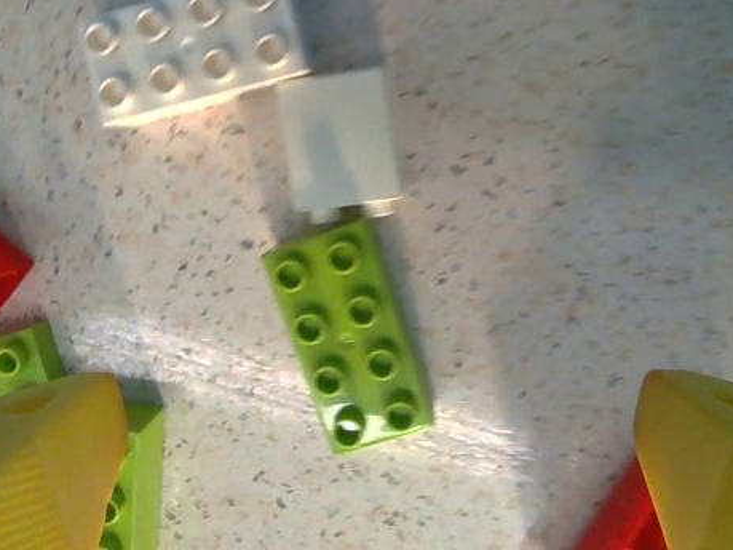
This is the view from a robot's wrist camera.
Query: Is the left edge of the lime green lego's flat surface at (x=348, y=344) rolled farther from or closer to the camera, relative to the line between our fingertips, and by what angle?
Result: 3° farther
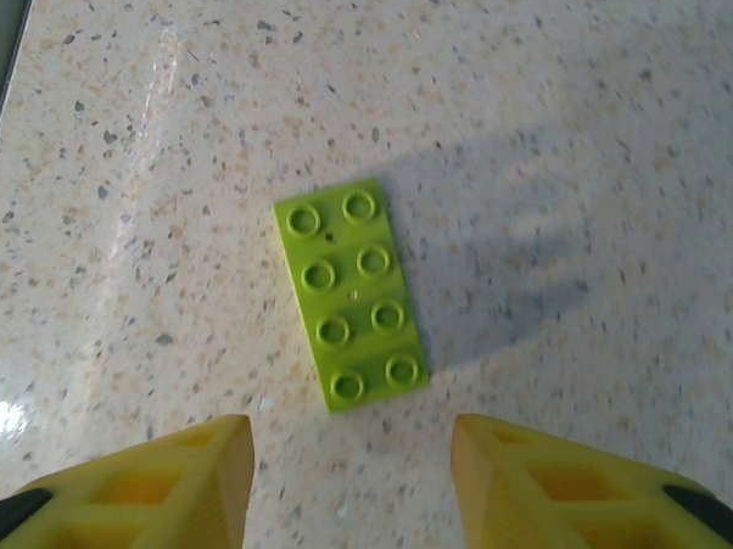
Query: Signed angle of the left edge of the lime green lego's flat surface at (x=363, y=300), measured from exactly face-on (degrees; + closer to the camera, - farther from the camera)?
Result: 7
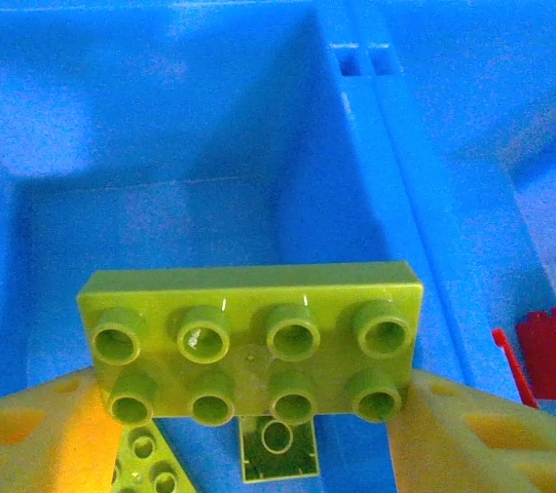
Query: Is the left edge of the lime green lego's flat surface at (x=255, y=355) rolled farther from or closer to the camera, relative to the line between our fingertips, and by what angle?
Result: 1° closer
